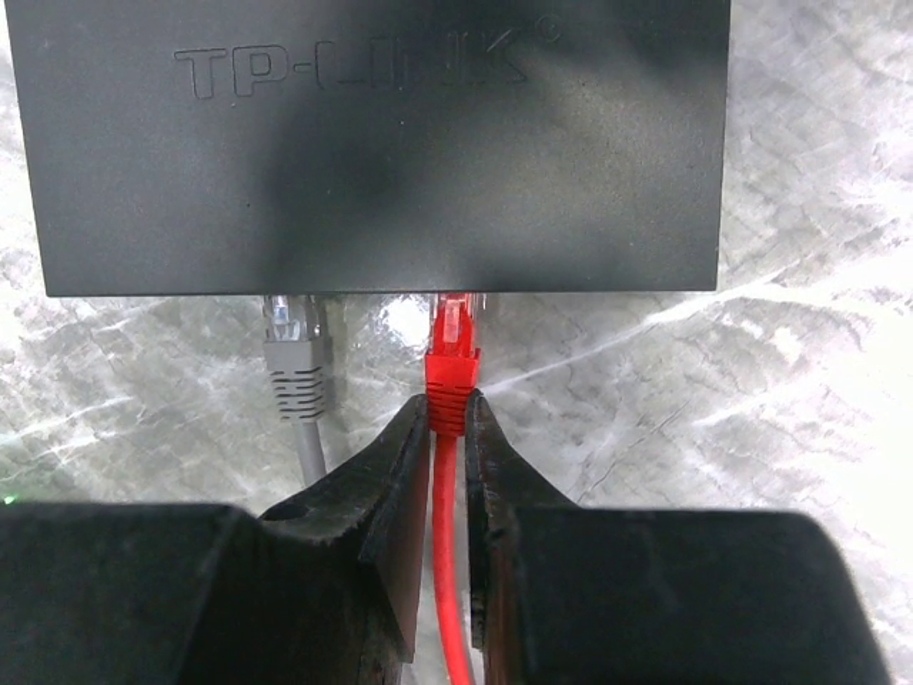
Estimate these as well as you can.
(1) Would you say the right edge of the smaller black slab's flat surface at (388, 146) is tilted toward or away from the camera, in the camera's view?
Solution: Toward
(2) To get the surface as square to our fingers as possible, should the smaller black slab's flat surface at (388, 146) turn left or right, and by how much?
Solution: Turn it right by 7°
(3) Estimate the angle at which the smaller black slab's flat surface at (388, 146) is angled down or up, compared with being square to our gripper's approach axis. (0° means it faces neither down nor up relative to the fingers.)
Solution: Up by 41°
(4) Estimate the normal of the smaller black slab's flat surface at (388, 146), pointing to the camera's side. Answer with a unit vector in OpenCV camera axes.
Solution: x=-0.13, y=0.17, z=-0.98
